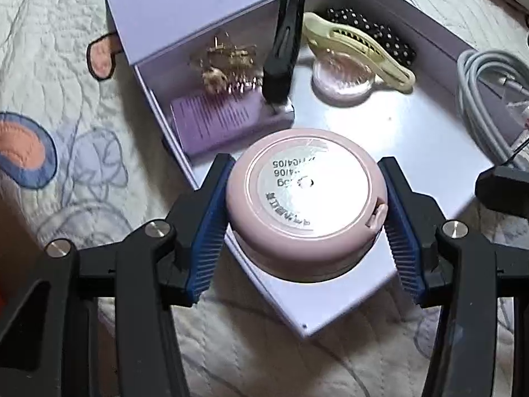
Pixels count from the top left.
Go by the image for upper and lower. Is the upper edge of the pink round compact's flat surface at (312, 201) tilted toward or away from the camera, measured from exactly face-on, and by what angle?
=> Away from the camera by 27 degrees
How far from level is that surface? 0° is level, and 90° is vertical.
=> 4 degrees
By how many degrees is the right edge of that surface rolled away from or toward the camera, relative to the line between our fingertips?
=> Away from the camera by 3 degrees
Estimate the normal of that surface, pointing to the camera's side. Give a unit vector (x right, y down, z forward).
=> [-0.02, -0.46, -0.89]
